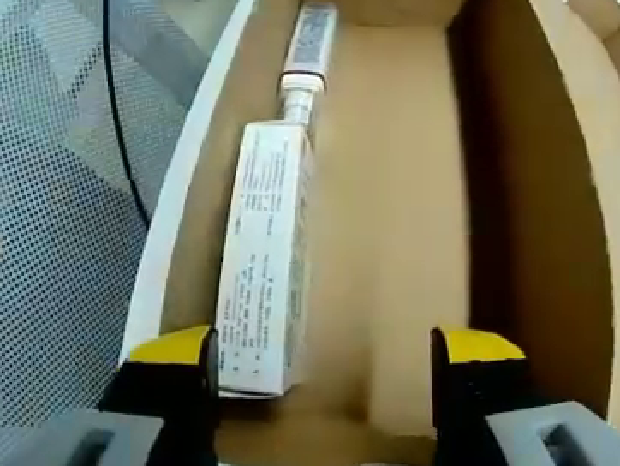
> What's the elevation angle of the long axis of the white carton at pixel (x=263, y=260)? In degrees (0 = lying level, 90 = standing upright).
3°.
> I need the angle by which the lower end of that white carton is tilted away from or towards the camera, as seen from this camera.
Towards the camera by 12°.
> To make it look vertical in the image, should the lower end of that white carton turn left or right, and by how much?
Turn it right by 5°.
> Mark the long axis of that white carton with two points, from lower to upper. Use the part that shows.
(x=254, y=397) and (x=278, y=122)
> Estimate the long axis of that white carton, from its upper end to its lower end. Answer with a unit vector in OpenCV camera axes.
(-0.06, 0.96, -0.26)
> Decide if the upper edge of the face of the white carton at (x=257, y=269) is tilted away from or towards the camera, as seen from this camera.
Away from the camera.
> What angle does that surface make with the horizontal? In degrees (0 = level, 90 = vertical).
4°.
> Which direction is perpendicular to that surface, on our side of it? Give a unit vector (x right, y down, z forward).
(-0.07, -0.28, -0.96)
